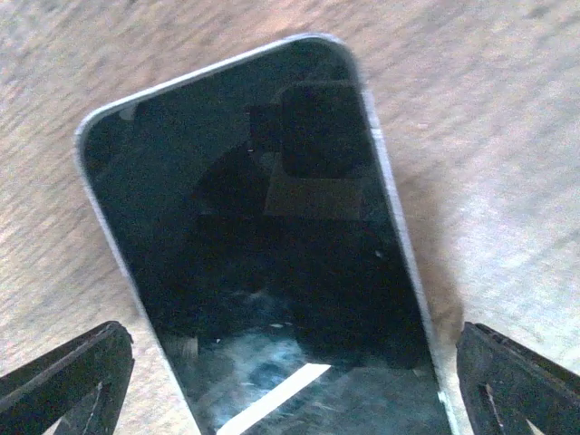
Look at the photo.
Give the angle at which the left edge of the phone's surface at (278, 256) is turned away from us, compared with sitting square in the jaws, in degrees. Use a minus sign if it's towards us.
2
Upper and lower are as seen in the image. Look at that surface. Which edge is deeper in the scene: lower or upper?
The lower edge
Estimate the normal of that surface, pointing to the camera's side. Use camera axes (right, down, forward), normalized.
(-0.05, 0.24, -0.97)
